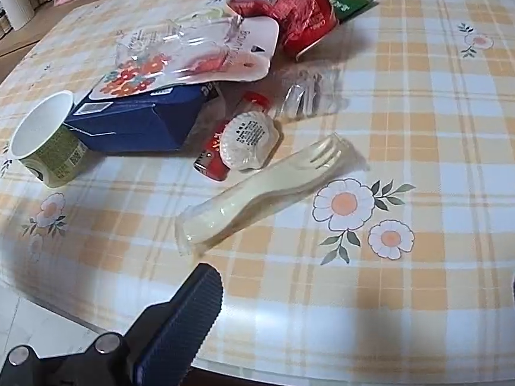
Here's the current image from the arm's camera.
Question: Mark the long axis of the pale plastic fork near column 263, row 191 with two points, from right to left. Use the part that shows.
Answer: column 353, row 144 and column 174, row 239

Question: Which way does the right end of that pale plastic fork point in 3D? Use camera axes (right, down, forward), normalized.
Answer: [0.88, -0.47, 0.01]

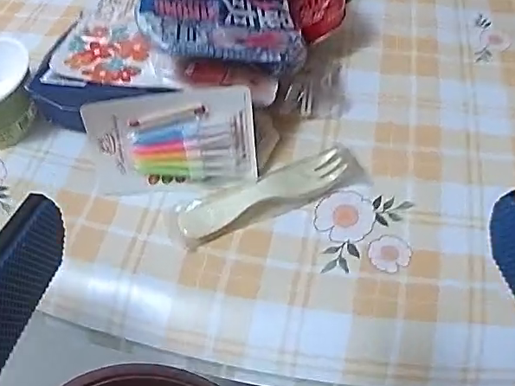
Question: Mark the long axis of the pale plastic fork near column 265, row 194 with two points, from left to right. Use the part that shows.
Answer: column 174, row 225 and column 355, row 159

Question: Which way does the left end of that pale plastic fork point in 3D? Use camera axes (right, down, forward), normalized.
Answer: [-0.94, 0.35, -0.06]

